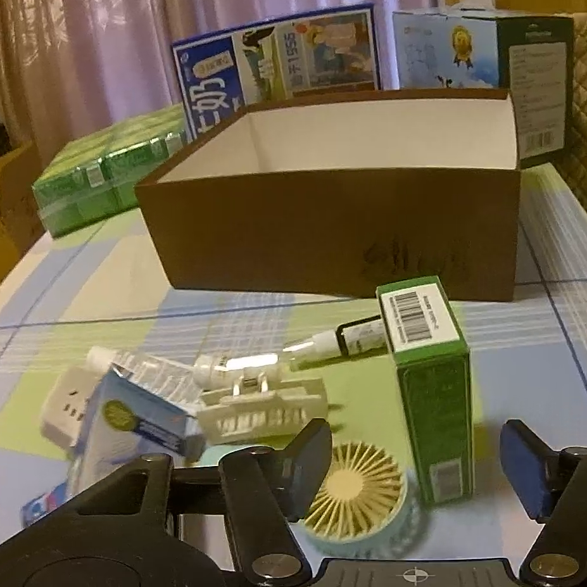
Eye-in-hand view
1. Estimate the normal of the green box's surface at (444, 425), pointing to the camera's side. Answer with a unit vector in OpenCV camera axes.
(0.02, 0.54, -0.84)
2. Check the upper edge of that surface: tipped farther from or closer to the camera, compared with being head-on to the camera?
closer to the camera
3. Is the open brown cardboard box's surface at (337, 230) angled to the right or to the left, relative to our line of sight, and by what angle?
to the left by 19°
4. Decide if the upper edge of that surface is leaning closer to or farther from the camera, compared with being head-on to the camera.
closer to the camera
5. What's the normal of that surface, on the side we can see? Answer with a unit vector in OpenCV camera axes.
(-0.34, 0.63, -0.70)
